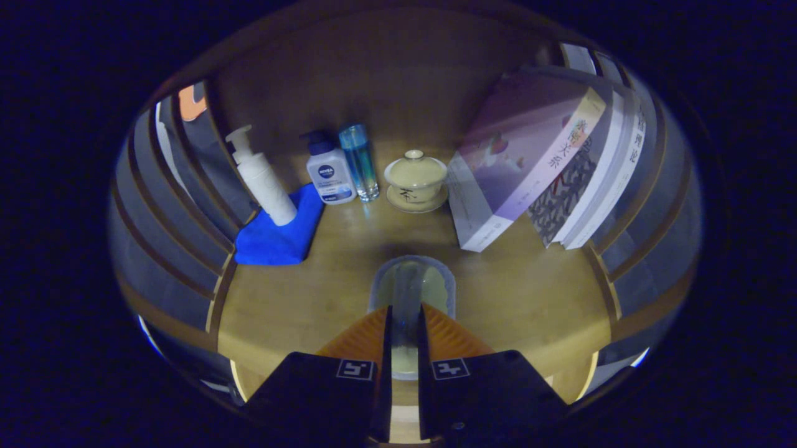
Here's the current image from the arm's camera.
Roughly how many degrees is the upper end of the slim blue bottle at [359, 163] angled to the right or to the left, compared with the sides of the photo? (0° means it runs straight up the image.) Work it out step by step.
Ends: upper [349, 125]; lower [371, 201]
Result: 16 degrees to the left

